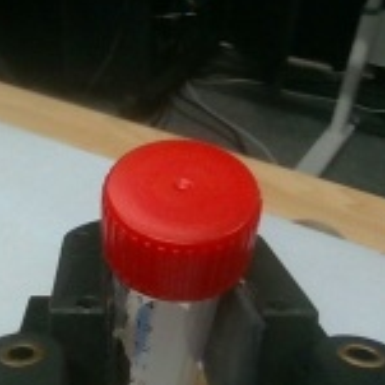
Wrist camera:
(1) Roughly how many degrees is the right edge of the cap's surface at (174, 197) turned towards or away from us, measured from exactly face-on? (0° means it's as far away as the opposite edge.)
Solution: 0 degrees.
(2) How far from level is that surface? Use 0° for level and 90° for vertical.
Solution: 14 degrees.
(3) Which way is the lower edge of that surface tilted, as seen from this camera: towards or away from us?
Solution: Towards.
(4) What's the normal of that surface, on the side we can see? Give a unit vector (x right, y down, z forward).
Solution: [0.03, -0.66, -0.75]
